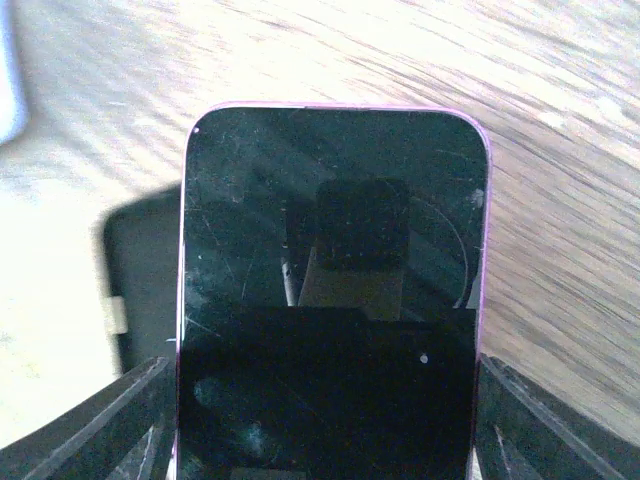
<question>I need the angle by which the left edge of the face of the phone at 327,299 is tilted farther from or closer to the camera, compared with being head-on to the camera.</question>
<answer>2 deg farther from the camera.</answer>
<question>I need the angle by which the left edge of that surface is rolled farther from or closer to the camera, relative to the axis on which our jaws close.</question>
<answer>3 deg farther from the camera.</answer>
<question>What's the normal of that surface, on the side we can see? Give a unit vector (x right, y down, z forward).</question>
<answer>x=-0.06, y=0.03, z=-1.00</answer>
